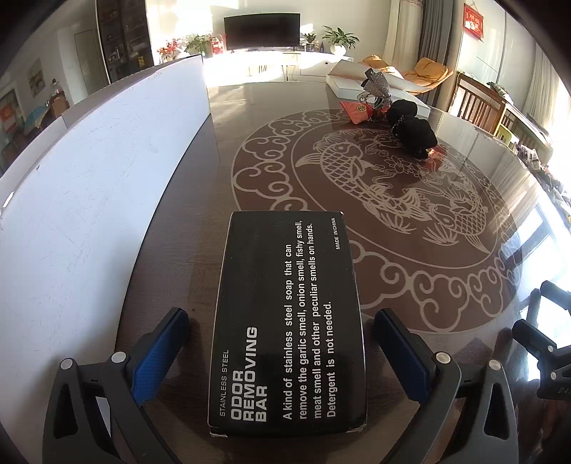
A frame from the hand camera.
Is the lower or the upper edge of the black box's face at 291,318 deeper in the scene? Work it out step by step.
Normal (right, down, forward): (0.02, -0.62, -0.78)
Result: Upper.

